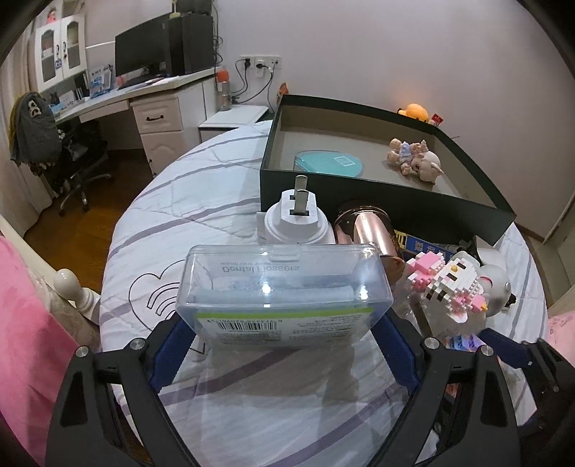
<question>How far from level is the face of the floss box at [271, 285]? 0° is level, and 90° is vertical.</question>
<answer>5°.</answer>
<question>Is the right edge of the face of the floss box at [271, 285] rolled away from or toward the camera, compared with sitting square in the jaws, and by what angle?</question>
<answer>Away from the camera by 1°.</answer>
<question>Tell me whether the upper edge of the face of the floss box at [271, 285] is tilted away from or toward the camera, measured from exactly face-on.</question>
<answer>Away from the camera.</answer>
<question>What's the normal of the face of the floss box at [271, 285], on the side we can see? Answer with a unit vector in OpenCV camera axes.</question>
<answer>(0.04, -0.60, -0.80)</answer>
